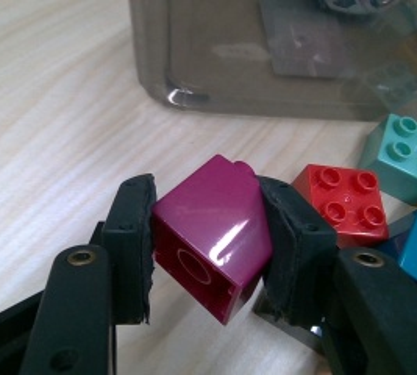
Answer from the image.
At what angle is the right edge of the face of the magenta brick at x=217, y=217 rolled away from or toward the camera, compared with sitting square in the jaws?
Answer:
Away from the camera by 3°
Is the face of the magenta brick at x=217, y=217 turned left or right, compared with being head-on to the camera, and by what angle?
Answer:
Right by 11°
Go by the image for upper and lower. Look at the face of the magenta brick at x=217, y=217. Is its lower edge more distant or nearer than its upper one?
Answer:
Nearer
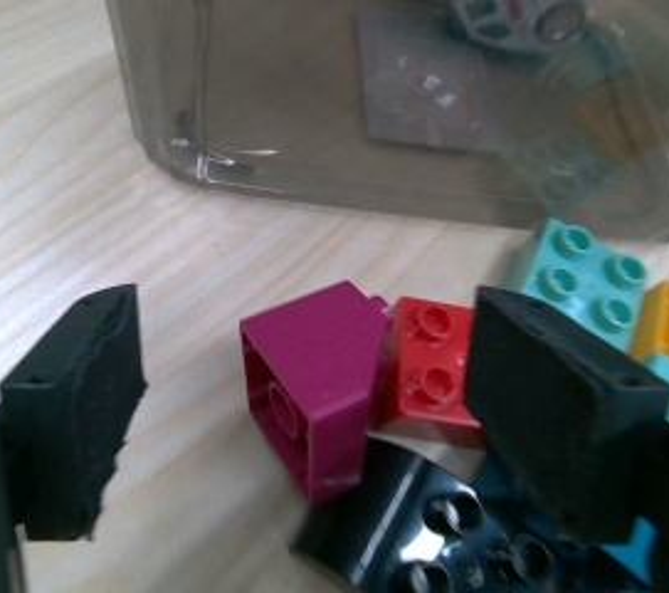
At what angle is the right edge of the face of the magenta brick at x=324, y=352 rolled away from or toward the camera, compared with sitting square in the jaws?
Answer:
Toward the camera by 4°
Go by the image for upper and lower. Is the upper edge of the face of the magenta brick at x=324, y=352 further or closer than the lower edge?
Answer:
Further
